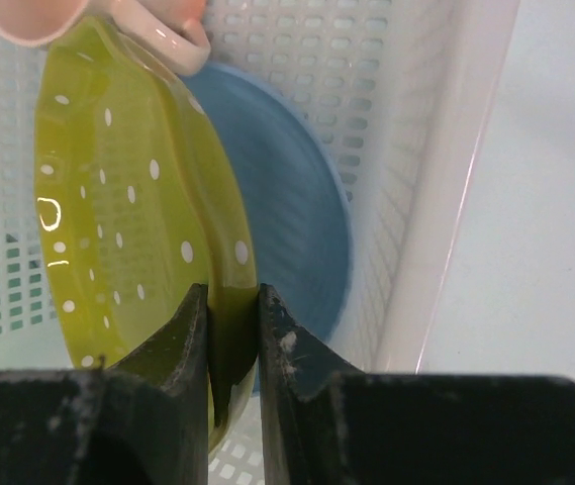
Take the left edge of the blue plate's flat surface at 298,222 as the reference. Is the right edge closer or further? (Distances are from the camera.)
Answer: closer
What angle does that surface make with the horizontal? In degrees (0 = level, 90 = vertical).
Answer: 4 deg
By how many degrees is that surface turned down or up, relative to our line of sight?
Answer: 9 deg down
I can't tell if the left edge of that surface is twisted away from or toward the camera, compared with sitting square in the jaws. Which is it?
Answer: away
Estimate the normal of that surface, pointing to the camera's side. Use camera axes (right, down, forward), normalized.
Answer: (-0.40, 0.18, -0.90)
